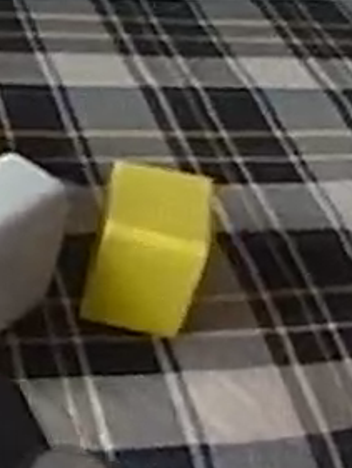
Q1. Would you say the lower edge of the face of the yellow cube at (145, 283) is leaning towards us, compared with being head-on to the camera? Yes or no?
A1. no

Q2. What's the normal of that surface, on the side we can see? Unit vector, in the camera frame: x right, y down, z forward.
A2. x=-0.06, y=0.58, z=-0.81

